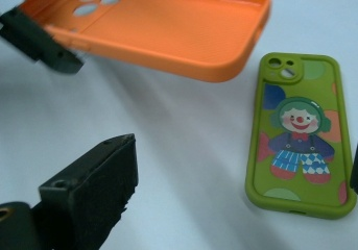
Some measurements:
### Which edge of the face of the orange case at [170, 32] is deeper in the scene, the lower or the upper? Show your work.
Normal (right, down, forward): (-0.21, -0.54, -0.82)
Result: Upper

